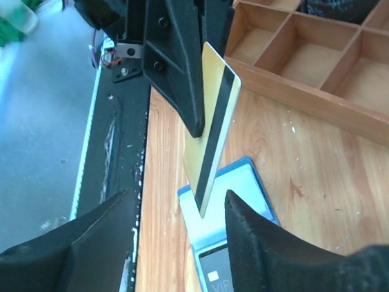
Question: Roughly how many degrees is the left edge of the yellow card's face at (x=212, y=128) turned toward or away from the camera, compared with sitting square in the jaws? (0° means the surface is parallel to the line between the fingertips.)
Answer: Away from the camera by 73 degrees.

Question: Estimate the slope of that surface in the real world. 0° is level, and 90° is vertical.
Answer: 48 degrees.

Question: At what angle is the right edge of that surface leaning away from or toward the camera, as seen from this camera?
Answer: Toward the camera by 68 degrees.

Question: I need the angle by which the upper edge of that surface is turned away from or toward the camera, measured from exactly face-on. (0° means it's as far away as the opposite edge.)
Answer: Away from the camera by 4 degrees.

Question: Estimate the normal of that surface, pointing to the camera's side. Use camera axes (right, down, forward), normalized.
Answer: [-0.95, 0.00, -0.32]

